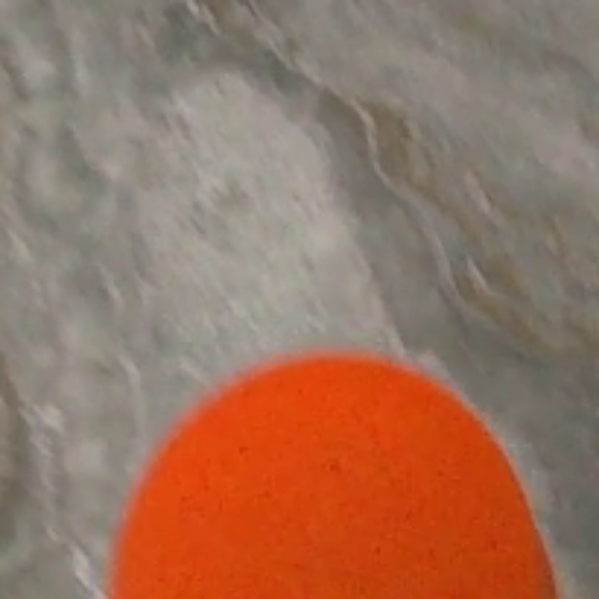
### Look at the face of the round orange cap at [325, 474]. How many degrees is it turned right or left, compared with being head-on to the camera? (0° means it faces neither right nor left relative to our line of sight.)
left by 8°

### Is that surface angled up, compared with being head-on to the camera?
yes

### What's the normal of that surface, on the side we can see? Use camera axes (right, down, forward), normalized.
[-0.13, -0.56, -0.82]

